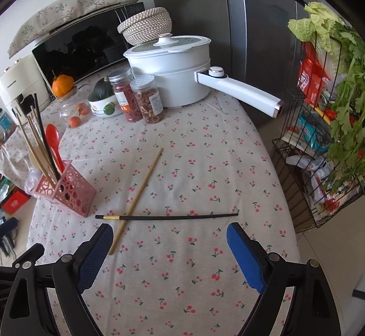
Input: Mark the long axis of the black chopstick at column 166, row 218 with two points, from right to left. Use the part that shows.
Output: column 237, row 214 and column 95, row 216
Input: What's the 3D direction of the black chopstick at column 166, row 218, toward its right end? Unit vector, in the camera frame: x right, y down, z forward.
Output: x=1.00, y=-0.06, z=-0.05
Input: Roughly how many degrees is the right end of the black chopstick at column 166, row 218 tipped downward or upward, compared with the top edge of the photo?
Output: 1° upward
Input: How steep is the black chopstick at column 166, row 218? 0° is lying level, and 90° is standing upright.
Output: 2°
